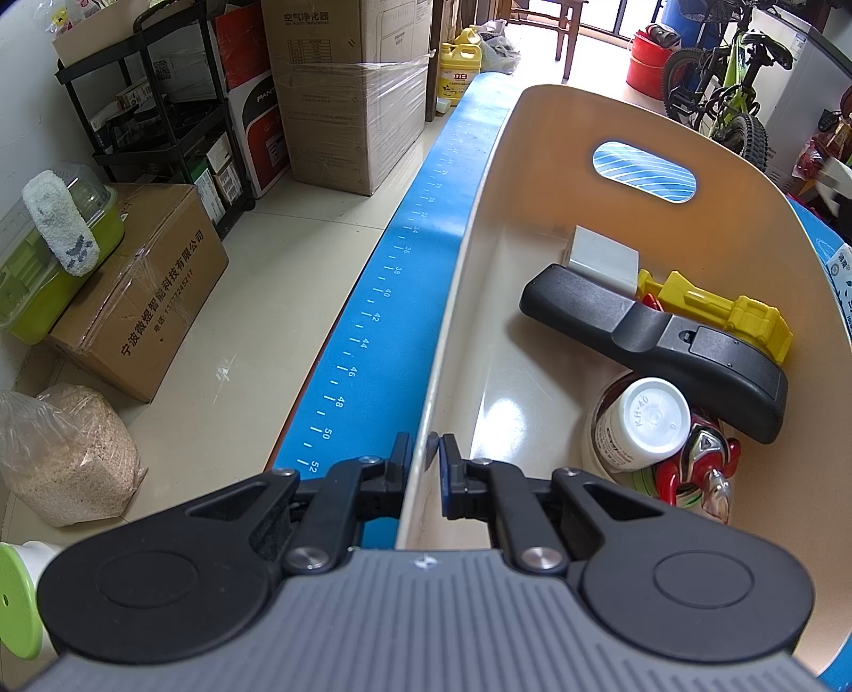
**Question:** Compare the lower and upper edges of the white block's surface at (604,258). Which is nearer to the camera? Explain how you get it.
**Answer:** Normal (right, down, forward): [0.02, -0.45, -0.89]
Result: Lower.

